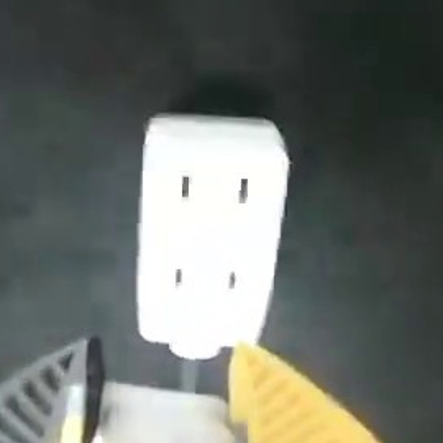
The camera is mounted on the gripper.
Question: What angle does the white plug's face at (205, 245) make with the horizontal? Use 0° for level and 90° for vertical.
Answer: 2 deg.

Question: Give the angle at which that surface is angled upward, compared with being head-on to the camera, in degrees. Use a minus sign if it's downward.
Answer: -24

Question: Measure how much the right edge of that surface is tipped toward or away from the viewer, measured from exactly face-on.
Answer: Away from the viewer by 1 deg.

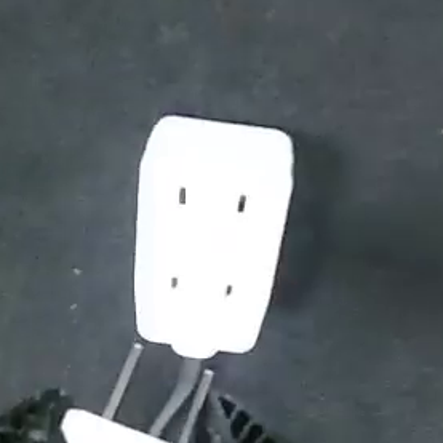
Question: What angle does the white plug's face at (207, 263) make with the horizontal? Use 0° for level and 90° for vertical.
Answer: 4 deg.

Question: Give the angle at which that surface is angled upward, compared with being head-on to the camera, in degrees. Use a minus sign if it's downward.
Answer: -32

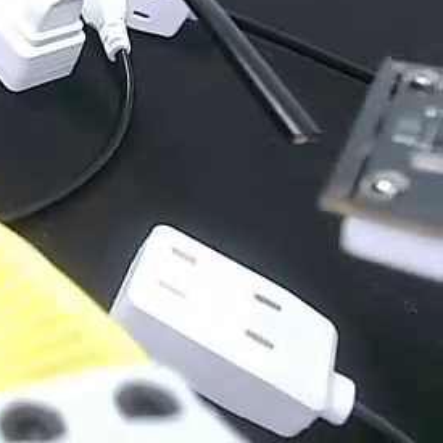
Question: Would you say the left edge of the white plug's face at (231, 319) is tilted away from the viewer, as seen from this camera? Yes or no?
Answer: No.

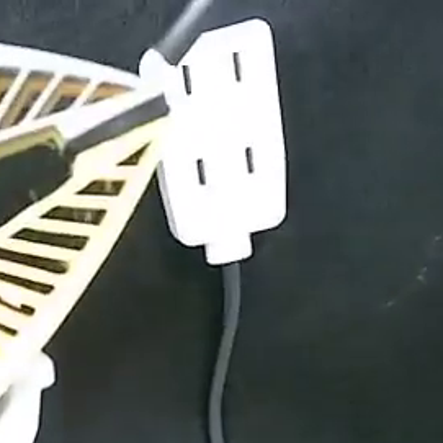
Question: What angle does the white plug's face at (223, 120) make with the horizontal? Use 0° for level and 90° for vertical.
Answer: 6 deg.

